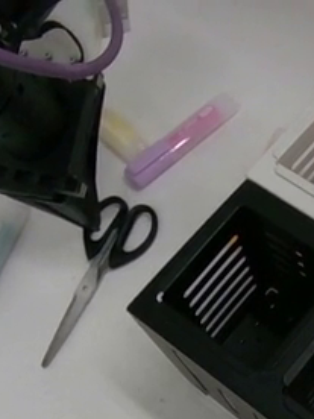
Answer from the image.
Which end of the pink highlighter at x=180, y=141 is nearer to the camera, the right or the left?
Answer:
left
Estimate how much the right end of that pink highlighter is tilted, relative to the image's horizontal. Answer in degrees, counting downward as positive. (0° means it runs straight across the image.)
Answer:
-38
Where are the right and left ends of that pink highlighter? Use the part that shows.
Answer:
x=234, y=99 and x=127, y=182
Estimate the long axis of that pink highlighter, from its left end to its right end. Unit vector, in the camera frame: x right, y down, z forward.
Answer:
(0.76, -0.61, 0.21)
